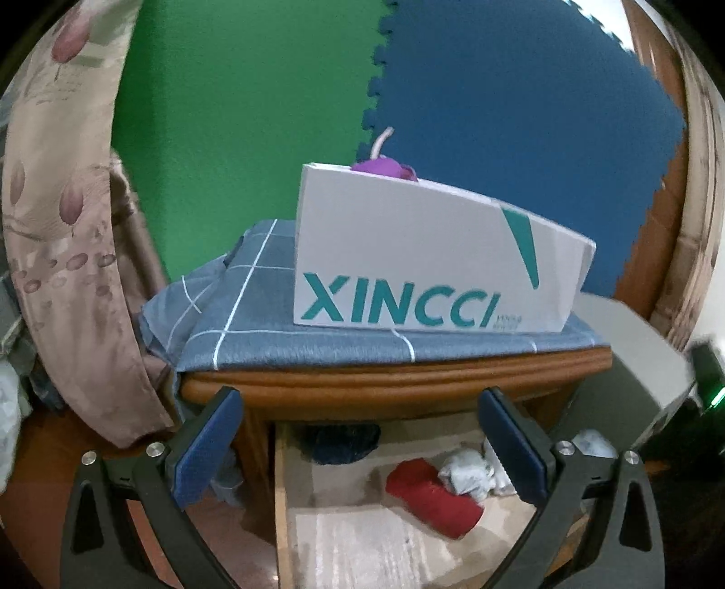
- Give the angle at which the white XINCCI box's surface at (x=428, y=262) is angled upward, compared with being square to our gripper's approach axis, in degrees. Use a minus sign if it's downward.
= -17
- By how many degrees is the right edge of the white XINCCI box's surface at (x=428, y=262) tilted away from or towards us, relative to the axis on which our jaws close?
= 7 degrees away from us
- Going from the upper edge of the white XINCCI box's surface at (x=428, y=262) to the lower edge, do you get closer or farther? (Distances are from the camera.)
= Farther
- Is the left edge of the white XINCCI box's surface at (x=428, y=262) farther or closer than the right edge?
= Closer
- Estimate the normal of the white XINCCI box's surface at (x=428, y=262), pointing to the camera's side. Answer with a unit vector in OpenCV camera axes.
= (0.13, 0.48, -0.87)
